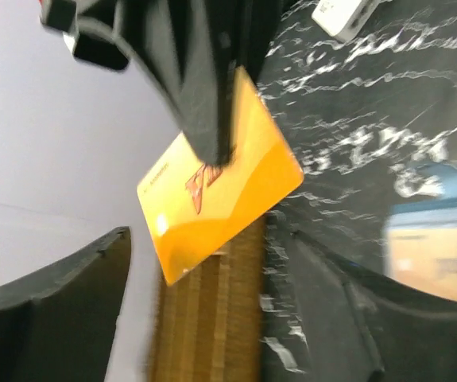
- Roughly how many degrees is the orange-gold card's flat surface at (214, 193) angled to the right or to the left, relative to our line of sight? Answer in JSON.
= {"direction": "left", "degrees": 45}
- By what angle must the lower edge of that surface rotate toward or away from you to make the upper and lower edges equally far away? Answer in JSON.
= {"turn": "away", "degrees": 1}
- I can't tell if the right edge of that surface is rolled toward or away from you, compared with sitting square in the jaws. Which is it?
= toward
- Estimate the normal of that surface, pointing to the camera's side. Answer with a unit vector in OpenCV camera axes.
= x=-0.68, y=-0.02, z=-0.73
